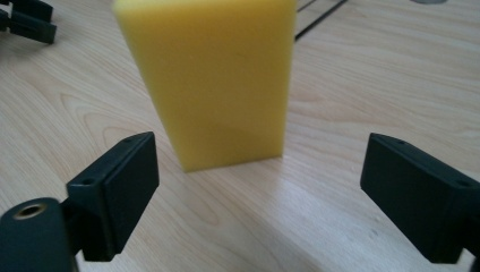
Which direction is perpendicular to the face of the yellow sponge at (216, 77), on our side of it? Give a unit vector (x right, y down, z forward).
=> x=0.16, y=0.75, z=-0.65
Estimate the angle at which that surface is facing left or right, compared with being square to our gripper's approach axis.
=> right by 11°
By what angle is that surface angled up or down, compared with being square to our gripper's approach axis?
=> down by 31°
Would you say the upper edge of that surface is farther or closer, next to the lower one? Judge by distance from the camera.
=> closer
